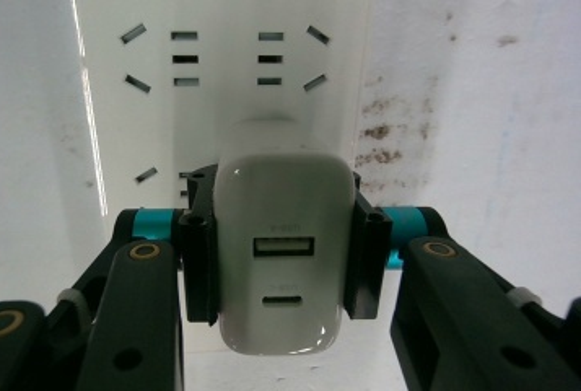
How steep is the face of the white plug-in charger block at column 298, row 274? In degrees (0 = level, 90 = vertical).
7°

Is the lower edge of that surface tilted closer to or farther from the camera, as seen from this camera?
farther

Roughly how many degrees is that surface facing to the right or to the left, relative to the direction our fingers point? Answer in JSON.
{"direction": "right", "degrees": 1}

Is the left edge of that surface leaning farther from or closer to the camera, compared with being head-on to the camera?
closer

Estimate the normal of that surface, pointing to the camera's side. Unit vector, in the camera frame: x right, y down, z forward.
(0.18, 0.27, -0.95)

